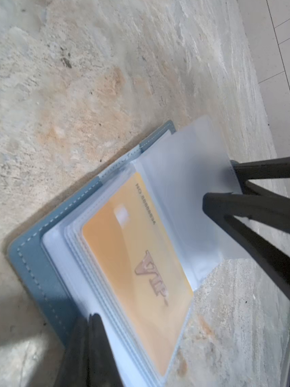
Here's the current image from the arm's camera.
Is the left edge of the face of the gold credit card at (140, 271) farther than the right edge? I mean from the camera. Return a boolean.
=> false
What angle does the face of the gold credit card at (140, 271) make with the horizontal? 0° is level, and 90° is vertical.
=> 1°
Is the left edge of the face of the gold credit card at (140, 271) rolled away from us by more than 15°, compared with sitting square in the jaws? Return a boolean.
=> false
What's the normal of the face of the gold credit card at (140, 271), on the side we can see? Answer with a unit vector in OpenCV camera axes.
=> (0.81, -0.21, -0.55)
